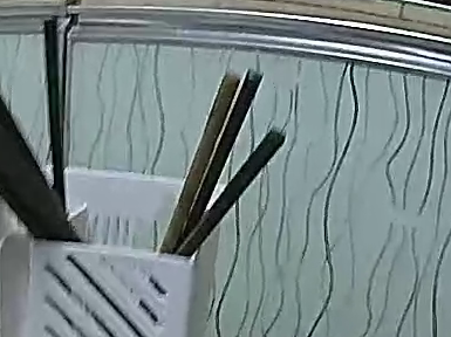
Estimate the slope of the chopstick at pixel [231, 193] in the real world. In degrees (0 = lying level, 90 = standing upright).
52 deg
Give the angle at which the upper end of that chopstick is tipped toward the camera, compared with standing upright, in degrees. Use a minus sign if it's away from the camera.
31
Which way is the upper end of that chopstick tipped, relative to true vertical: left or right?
right
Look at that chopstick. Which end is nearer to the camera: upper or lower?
upper
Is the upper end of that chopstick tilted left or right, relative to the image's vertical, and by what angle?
right by 39 deg
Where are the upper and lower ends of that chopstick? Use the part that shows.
[281, 131] and [180, 256]
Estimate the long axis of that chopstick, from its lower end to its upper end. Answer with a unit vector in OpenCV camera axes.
[0.47, -0.63, -0.61]
